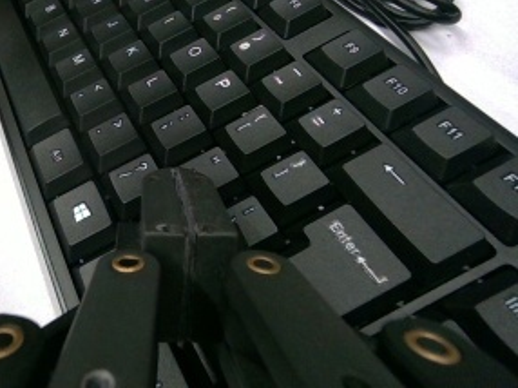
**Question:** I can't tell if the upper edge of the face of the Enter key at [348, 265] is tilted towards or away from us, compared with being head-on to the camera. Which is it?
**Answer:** Away from us

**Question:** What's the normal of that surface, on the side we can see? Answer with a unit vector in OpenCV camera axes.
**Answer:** [0.03, -0.43, -0.90]

